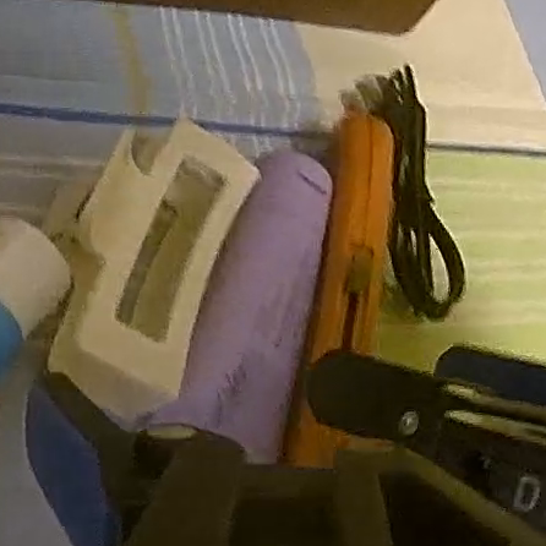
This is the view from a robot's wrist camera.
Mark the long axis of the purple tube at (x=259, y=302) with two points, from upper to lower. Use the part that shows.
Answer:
(x=289, y=150) and (x=220, y=453)
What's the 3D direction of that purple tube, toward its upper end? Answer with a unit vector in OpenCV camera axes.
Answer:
[0.18, -0.87, 0.45]
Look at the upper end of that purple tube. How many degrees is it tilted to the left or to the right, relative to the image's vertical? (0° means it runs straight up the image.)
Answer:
Right by 13 deg.
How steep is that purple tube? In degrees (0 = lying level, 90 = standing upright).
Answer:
5 deg.
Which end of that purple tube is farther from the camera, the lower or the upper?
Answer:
Upper.
